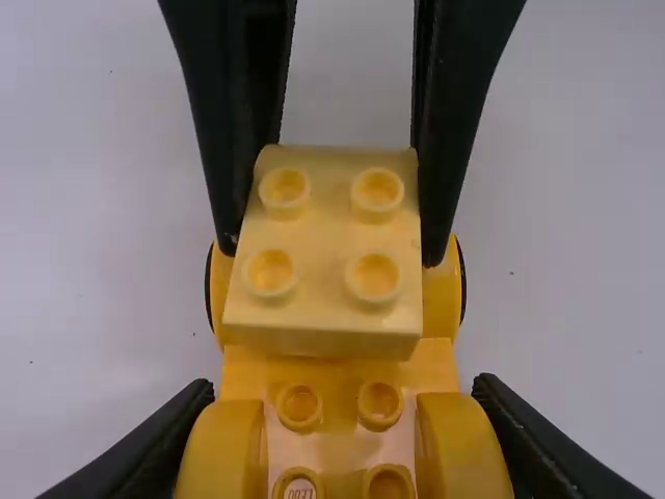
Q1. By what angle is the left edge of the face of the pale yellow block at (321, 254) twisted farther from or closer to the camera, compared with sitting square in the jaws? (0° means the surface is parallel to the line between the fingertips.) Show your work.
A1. Normal (right, down, forward): (-0.02, -0.38, -0.92)
Line between the fingertips: (1.00, -0.01, -0.03)
Result: 0°

